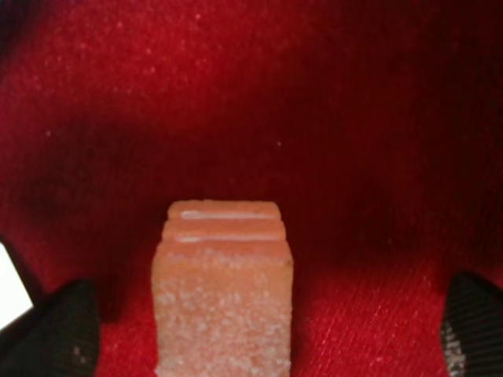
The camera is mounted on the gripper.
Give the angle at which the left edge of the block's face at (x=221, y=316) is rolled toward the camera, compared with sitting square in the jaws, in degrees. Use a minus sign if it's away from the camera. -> -3
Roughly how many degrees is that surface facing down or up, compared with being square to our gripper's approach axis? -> Up by 5°
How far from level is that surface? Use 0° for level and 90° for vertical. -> 6°
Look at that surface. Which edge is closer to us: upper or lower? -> Upper
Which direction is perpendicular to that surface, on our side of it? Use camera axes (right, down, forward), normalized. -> x=-0.05, y=0.31, z=-0.95
